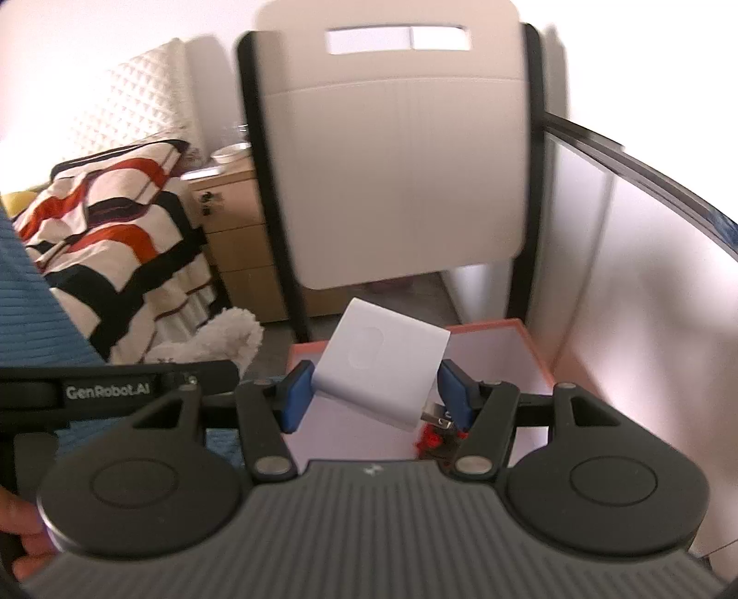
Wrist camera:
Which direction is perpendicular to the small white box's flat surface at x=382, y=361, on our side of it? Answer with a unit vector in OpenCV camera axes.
x=0.02, y=-0.51, z=-0.86
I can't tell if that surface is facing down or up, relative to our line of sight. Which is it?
Up
